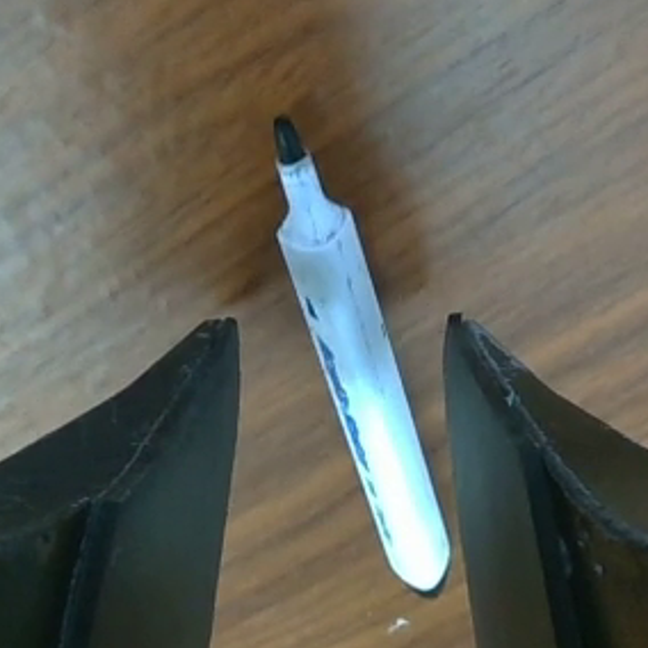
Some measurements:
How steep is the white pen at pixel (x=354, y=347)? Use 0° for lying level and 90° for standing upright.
3°
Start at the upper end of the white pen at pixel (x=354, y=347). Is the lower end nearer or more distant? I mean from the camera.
more distant
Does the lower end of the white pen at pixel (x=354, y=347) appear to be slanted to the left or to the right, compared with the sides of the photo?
to the right
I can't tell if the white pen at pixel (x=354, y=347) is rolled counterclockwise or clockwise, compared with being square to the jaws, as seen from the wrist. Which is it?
counterclockwise
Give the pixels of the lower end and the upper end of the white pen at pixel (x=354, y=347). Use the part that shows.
(x=432, y=591) and (x=280, y=117)
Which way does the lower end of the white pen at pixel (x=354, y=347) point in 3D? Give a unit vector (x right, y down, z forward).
[0.27, 0.80, 0.54]
